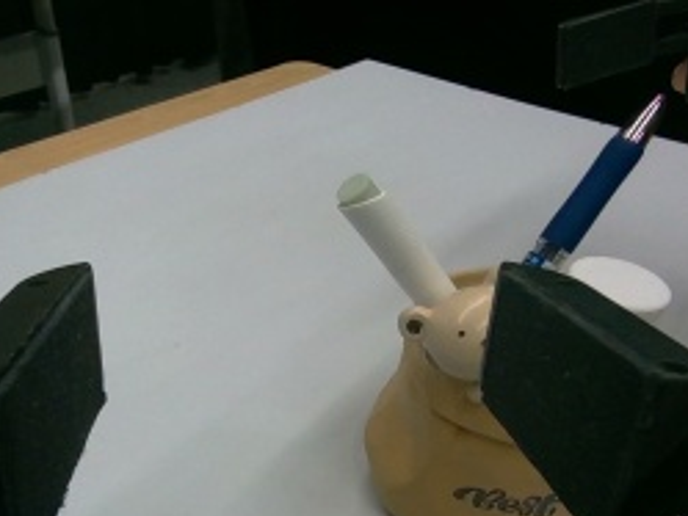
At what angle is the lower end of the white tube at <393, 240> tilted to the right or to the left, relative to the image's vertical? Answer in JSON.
{"direction": "right", "degrees": 37}

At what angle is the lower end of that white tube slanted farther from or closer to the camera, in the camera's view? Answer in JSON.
{"direction": "farther", "degrees": 39}

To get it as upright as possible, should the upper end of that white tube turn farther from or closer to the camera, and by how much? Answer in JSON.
{"turn": "farther", "degrees": 18}

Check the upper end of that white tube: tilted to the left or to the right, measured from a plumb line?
left

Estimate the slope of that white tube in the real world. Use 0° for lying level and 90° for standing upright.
51 degrees

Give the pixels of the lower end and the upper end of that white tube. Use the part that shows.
<440, 301> and <347, 179>

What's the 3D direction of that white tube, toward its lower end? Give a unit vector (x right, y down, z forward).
x=0.53, y=0.61, z=0.60

